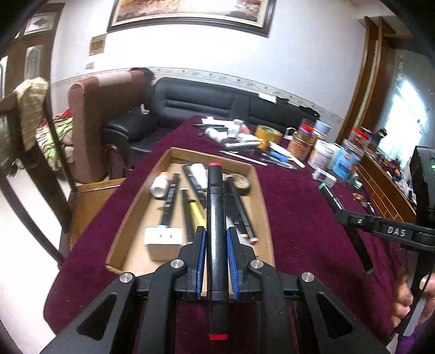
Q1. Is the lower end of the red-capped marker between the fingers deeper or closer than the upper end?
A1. closer

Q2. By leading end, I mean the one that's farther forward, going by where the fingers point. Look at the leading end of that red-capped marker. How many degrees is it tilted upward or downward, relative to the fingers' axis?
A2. 40 deg upward

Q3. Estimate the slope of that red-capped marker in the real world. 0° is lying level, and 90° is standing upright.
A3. 15 deg

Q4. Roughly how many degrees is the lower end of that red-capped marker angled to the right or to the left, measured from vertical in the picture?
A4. 2 deg to the right

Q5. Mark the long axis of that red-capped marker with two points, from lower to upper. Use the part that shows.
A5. (220,340) and (213,163)

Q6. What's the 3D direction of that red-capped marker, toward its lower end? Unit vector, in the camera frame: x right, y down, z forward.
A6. x=0.04, y=0.78, z=-0.63

